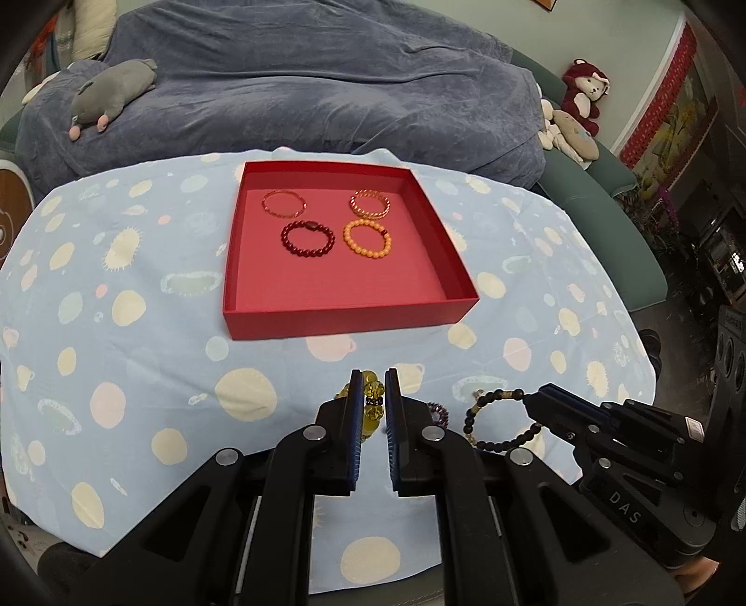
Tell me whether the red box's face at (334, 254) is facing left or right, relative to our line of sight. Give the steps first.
Normal (right, down, forward): [0.24, -0.54, -0.81]
Result: Right

